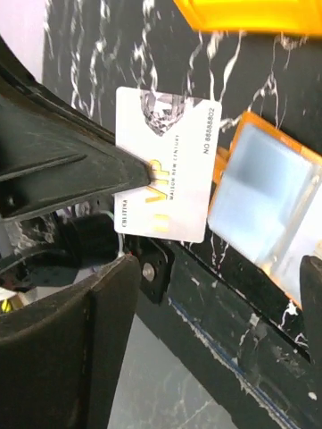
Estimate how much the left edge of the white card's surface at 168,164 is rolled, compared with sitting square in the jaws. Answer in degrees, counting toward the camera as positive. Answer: -1
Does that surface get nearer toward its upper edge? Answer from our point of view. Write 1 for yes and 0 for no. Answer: 1
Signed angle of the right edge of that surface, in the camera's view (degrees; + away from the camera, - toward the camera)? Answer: -10
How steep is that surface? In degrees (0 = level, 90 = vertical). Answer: 46°
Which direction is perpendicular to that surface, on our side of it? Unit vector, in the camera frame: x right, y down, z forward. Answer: (-0.17, 0.44, -0.88)
